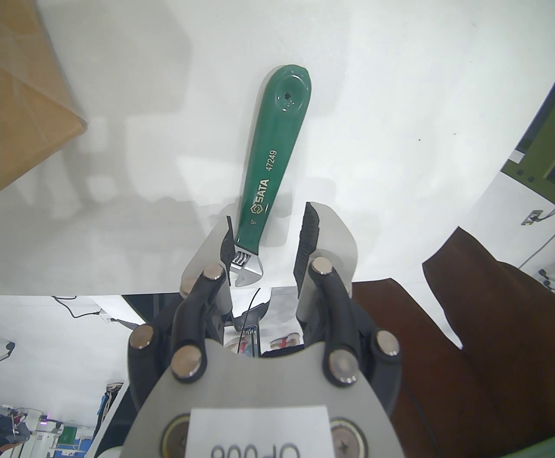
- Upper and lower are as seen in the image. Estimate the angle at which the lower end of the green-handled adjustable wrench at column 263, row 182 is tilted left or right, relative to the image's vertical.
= Left by 13°.
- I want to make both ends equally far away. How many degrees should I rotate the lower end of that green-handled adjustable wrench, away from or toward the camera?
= Turn it toward the camera by 39°.
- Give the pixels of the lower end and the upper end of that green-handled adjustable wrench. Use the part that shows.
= column 239, row 286 and column 291, row 64
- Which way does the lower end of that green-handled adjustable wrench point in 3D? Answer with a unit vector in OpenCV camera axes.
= x=-0.24, y=0.72, z=0.65
